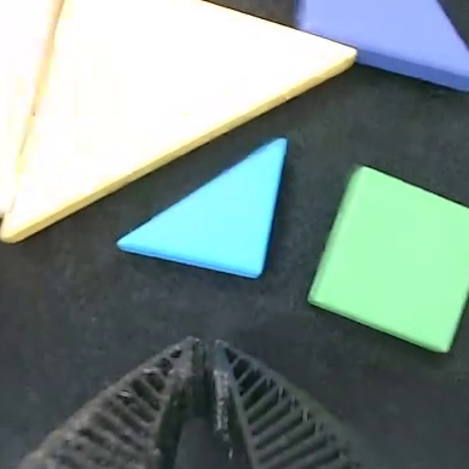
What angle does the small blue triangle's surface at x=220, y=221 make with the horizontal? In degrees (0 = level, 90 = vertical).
4°

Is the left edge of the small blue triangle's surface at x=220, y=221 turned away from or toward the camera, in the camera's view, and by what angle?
toward by 1°

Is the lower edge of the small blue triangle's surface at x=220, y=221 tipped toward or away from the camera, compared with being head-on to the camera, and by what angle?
toward by 14°

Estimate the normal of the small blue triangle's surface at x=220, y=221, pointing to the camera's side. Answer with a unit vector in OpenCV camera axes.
(0.05, -0.22, -0.97)

